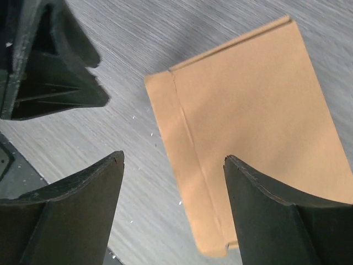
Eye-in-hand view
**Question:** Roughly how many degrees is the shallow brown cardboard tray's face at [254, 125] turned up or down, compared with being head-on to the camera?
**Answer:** 1 degree down

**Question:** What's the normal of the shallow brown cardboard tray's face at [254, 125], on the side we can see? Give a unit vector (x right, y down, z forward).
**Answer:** (-0.29, 0.04, -0.96)

